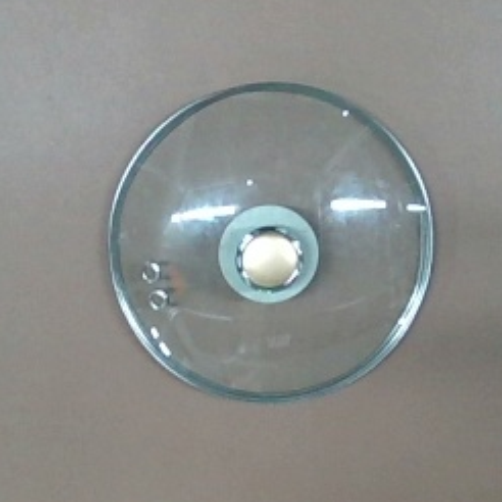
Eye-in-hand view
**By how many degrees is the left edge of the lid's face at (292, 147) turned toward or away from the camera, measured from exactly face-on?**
4 degrees toward.

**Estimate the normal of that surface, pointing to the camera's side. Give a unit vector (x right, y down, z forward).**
x=0.02, y=0.13, z=-0.99

